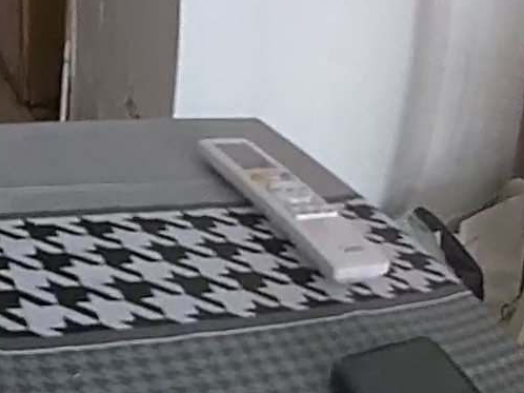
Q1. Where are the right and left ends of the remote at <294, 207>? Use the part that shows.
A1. <376, 287> and <207, 132>

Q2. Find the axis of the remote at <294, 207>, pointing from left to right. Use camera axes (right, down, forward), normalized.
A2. (0.52, 0.44, -0.73)

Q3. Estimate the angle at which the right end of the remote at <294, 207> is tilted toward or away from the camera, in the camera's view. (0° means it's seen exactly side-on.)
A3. 46° toward.

